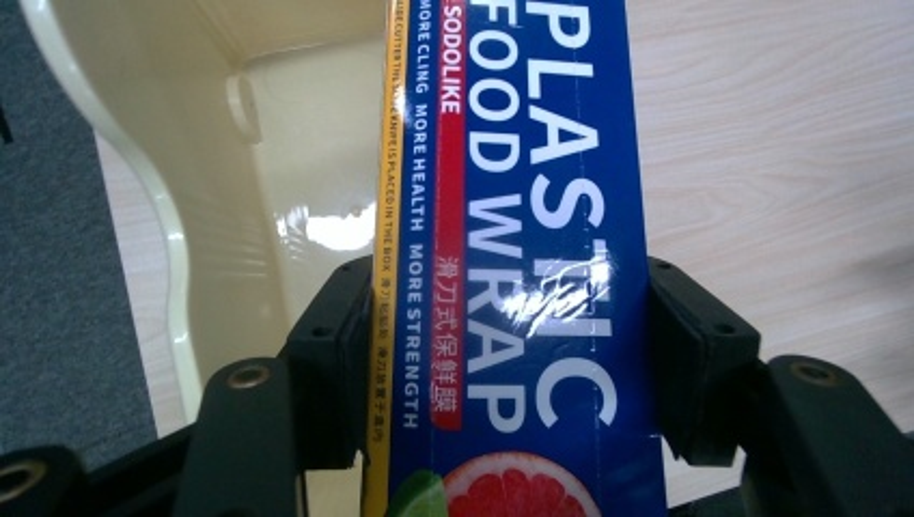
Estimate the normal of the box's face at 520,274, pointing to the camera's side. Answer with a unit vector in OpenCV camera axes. [0.06, -0.25, -0.97]
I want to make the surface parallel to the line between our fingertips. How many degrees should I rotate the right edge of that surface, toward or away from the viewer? turn it toward the viewer by 3 deg
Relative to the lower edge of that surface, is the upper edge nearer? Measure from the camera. no
